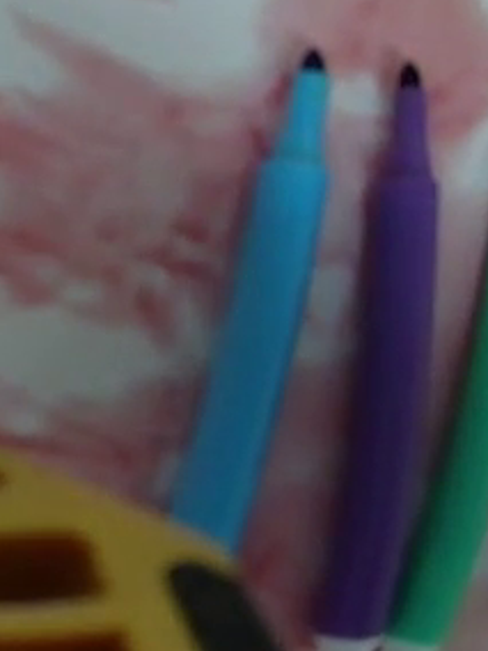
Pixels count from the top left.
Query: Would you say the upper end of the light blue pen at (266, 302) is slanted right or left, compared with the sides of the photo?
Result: Right.
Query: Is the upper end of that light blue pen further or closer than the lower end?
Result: Further.
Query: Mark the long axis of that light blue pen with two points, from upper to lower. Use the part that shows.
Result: (312, 51) and (196, 544)
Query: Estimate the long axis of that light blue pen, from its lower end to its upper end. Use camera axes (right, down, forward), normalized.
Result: (0.21, -0.97, 0.14)
